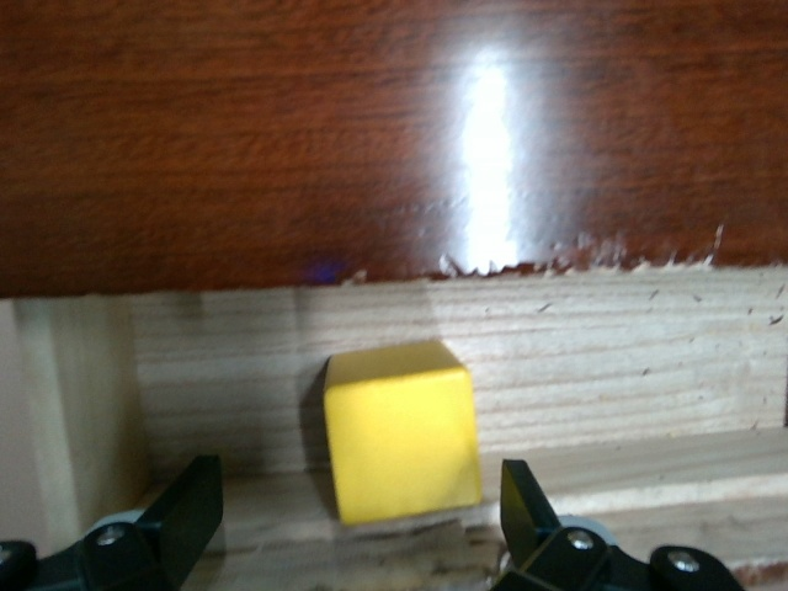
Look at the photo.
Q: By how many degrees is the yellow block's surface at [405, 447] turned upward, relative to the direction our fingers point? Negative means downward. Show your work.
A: Normal (right, down, forward): x=0.08, y=0.07, z=-0.99
Fingers: x=0.00, y=-0.11, z=0.99
Result: 2
